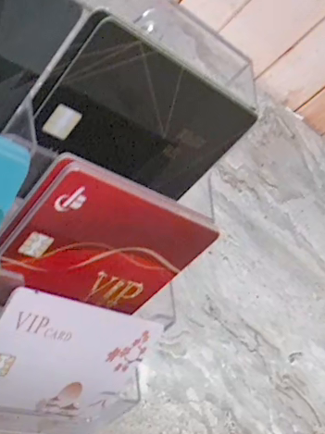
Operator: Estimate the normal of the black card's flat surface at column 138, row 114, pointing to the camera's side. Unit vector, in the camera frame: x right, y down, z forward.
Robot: x=0.41, y=0.73, z=-0.55
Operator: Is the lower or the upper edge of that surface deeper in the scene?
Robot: the lower edge
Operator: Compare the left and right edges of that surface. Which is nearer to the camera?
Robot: the left edge
